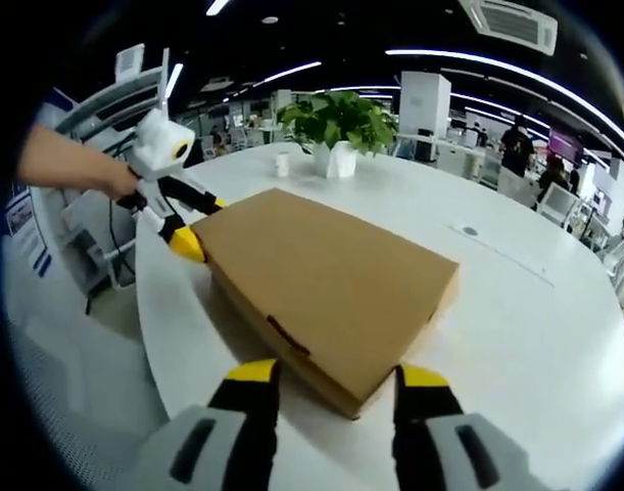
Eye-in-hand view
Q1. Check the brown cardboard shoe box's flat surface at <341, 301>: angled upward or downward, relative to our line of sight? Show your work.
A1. Normal (right, down, forward): x=-0.10, y=-0.83, z=-0.54
Result: upward

